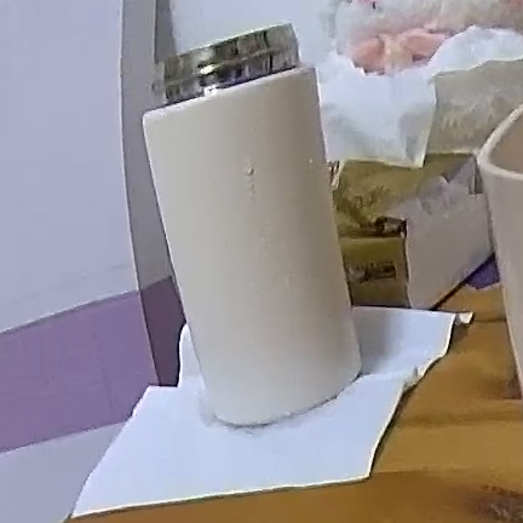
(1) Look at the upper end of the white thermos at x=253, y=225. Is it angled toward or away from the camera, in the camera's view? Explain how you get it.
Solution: Ends: upper x=231, y=35; lower x=289, y=417
Axis, lower to upper (right, down, forward): (-0.22, -0.94, -0.26)
Result: Toward
